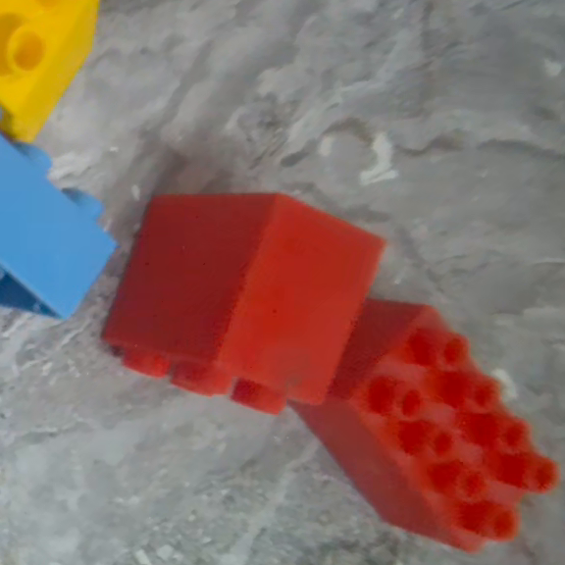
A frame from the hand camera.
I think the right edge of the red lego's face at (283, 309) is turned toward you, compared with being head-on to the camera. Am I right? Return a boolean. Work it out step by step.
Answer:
Normal (right, down, forward): [0.77, 0.11, -0.63]
Result: False
